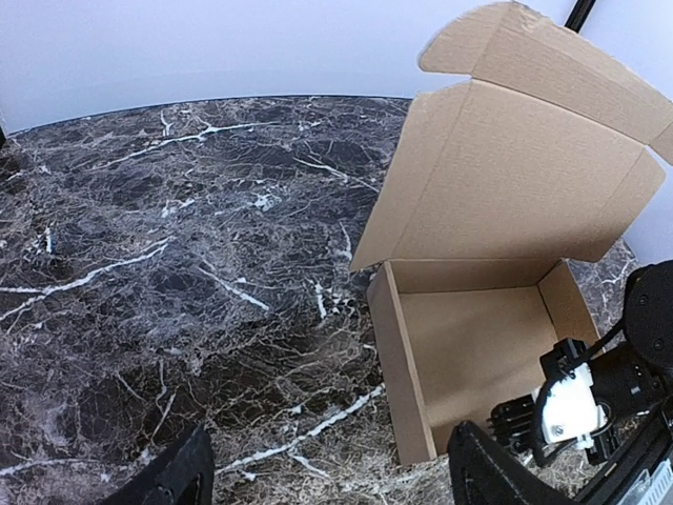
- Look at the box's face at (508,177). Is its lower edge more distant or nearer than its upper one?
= More distant.
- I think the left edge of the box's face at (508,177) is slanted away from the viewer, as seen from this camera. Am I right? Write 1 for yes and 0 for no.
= 0
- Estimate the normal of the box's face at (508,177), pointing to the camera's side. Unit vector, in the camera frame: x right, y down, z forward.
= (0.17, 0.78, -0.60)
